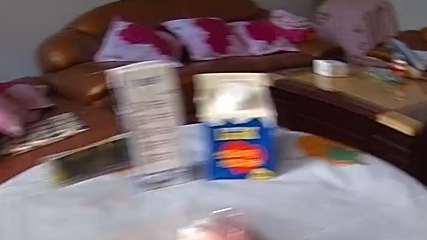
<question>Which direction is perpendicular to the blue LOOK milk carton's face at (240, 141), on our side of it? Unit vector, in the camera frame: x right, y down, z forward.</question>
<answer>(0.11, 0.25, -0.96)</answer>
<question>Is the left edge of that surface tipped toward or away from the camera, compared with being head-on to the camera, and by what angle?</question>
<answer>toward by 10 degrees</answer>
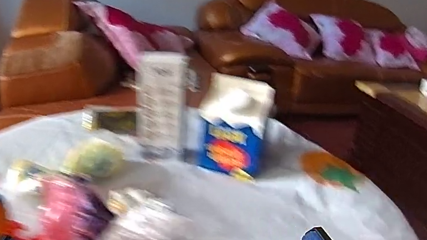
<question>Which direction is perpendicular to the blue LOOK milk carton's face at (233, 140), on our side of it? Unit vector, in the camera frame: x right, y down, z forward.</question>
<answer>(-0.34, 0.30, -0.89)</answer>
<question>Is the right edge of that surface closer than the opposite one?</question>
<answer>yes</answer>
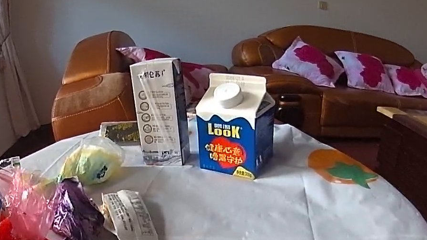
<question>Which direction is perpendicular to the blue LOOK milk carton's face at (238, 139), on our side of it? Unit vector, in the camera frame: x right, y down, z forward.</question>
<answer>(-0.47, 0.25, -0.84)</answer>
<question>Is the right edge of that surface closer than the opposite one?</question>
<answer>yes</answer>
